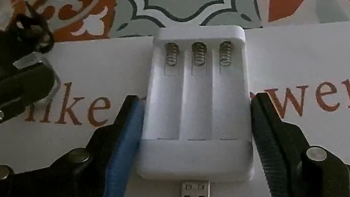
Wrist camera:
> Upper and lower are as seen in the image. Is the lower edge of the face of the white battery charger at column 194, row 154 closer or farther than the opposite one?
Closer.
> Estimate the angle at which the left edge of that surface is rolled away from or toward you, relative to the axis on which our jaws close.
Away by 5 deg.
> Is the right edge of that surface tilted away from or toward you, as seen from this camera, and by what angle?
Toward by 5 deg.
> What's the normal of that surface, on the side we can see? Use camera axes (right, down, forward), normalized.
x=-0.13, y=-0.52, z=-0.85
